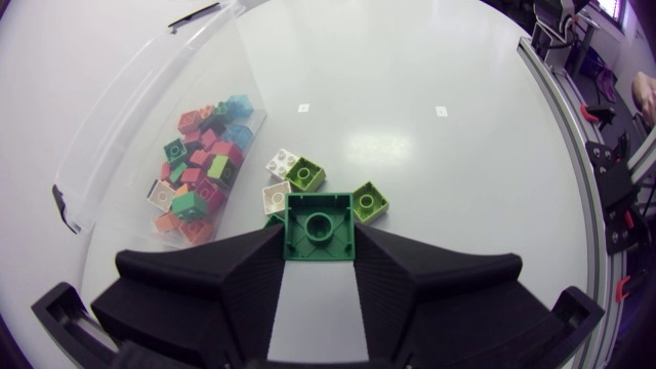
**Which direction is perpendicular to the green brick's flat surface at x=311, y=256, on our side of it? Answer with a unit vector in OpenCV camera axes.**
(0.04, -0.40, -0.92)

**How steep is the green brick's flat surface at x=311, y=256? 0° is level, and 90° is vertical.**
13°

